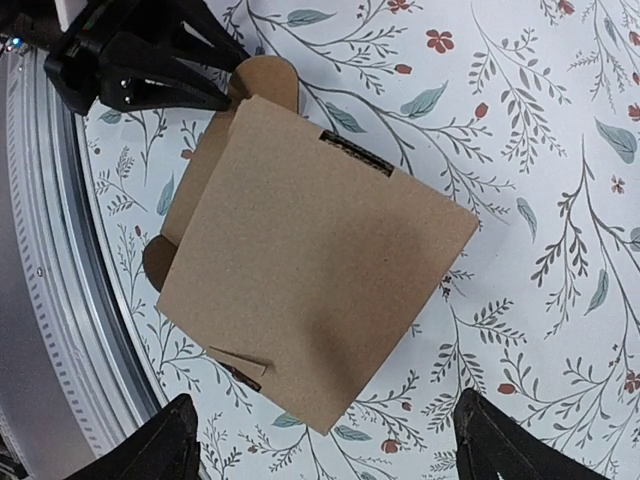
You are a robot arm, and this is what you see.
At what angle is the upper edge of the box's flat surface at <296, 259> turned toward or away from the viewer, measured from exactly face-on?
7° toward
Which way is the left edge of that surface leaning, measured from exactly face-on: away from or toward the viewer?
away
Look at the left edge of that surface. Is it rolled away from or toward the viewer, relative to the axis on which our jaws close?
away
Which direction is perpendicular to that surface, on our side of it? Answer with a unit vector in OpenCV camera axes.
x=-0.28, y=0.05, z=-0.96
